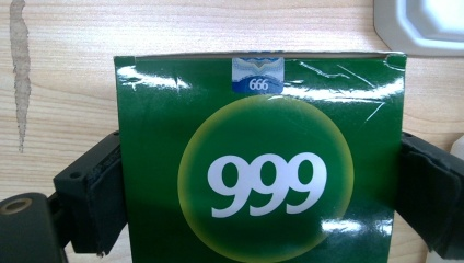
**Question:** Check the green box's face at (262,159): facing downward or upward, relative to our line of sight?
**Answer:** down

